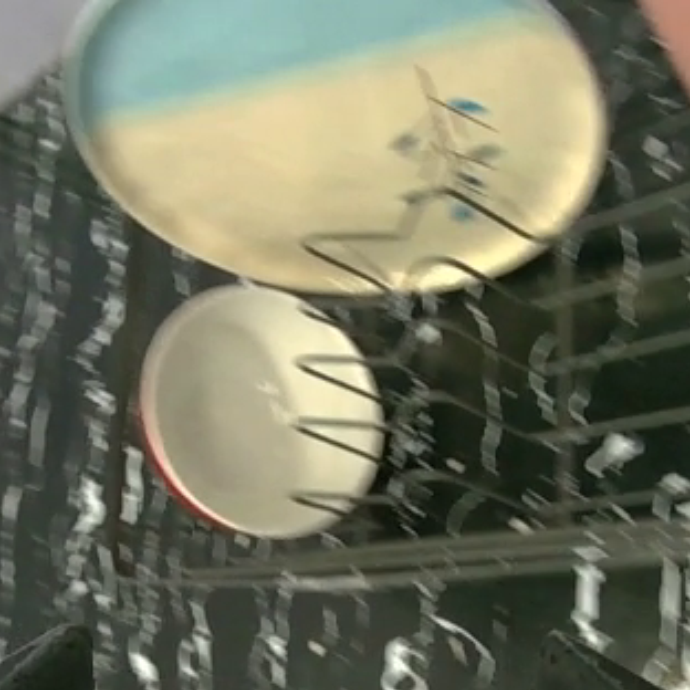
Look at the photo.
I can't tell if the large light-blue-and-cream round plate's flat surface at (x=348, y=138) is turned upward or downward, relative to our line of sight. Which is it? Down
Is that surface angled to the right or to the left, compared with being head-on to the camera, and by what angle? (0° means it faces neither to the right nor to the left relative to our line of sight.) 9 deg left
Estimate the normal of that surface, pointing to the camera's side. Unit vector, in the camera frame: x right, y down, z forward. (-0.10, 0.88, -0.47)
